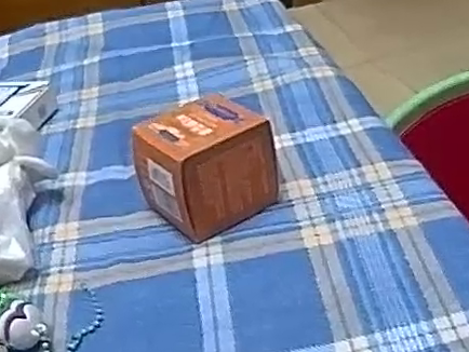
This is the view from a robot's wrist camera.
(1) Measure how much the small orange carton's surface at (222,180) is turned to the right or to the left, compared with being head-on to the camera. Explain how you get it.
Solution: Normal (right, down, forward): [0.55, 0.36, -0.75]
Result: right by 35 degrees
